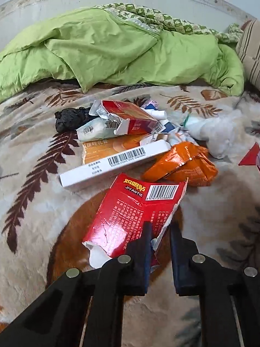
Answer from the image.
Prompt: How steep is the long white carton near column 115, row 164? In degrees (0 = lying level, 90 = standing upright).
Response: 9 degrees

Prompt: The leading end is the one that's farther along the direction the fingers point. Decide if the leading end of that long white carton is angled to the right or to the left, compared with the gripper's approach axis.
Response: right

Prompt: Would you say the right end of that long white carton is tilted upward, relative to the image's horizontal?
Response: yes

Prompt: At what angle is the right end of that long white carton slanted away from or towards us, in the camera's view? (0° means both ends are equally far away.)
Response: away by 6 degrees

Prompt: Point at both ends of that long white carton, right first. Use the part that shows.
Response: column 170, row 143 and column 62, row 186

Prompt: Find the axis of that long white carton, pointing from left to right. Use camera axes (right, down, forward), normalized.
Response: (0.92, -0.37, 0.14)

